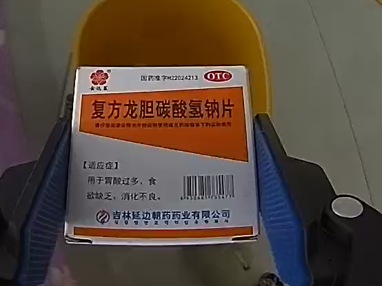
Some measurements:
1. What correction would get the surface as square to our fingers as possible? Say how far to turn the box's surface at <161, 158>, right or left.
turn it 2 deg right
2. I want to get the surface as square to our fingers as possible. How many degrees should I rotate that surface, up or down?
turn it 45 deg down
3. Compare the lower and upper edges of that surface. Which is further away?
the upper edge
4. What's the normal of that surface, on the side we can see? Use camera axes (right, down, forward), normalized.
x=0.05, y=-0.23, z=-0.97
